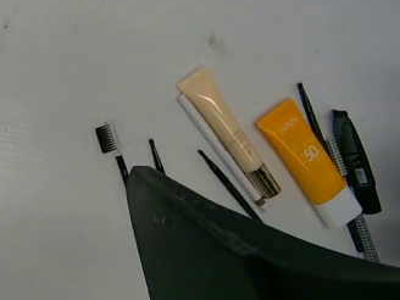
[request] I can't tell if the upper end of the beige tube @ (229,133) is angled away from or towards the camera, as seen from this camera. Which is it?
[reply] towards
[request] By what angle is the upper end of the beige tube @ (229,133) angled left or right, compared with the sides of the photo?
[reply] left by 35 deg
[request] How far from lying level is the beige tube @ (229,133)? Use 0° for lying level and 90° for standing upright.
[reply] 5 deg
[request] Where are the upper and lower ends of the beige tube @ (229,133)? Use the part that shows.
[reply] (189,74) and (273,196)
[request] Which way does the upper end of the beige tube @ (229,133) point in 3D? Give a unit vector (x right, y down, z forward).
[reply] x=-0.53, y=-0.83, z=-0.16
